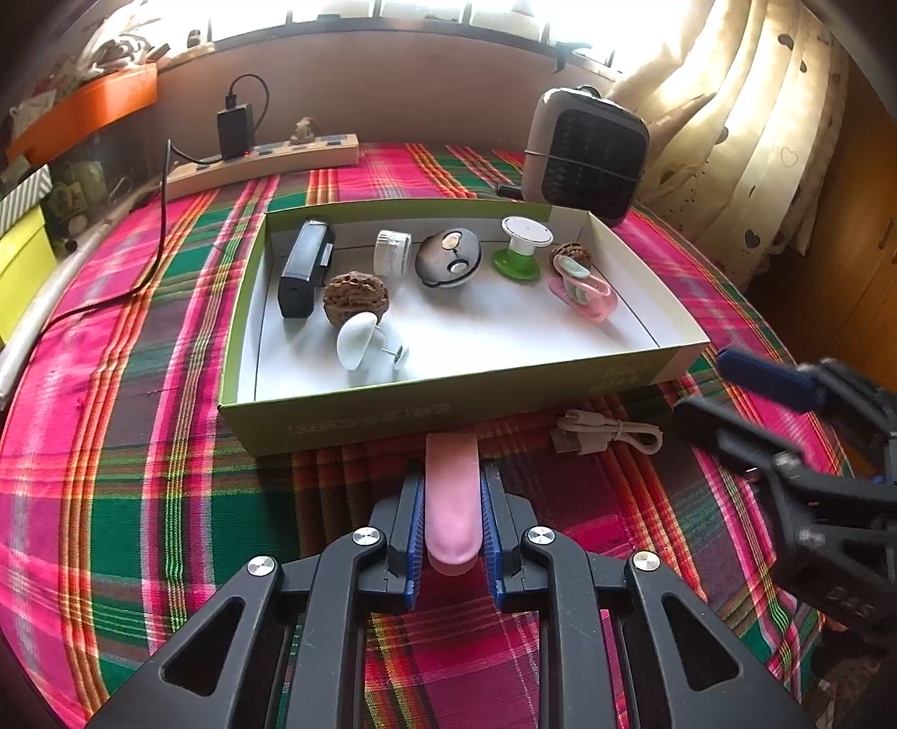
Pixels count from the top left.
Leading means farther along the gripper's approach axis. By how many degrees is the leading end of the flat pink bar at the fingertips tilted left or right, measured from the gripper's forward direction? Left by 2 deg
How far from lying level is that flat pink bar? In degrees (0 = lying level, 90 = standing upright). 2 deg
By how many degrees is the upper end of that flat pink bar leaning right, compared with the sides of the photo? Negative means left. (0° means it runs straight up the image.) -2
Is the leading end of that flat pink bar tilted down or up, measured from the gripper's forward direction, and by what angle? Up by 35 deg
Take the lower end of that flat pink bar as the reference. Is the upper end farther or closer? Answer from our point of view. Farther
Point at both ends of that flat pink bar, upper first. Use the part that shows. x=450, y=433 and x=455, y=576
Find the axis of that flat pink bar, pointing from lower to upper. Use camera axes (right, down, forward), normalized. [-0.03, -0.74, 0.68]
